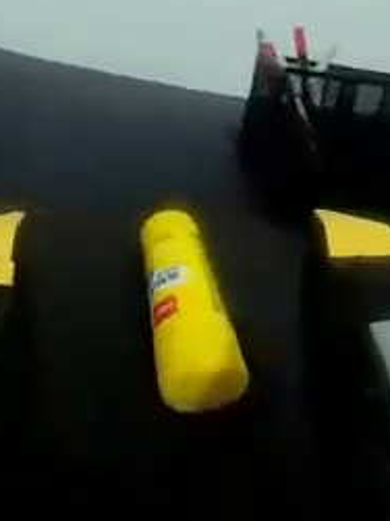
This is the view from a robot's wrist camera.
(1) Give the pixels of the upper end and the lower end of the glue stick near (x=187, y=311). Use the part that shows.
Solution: (x=164, y=209) and (x=211, y=410)
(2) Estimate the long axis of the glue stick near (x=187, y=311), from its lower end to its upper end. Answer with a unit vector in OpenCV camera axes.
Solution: [-0.16, -0.58, 0.79]
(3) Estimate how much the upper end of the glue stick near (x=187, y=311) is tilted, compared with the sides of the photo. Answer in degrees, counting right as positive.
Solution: -13
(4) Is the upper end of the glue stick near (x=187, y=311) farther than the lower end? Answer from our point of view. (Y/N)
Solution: Y
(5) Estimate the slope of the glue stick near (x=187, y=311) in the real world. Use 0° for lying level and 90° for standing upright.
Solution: 1 degree
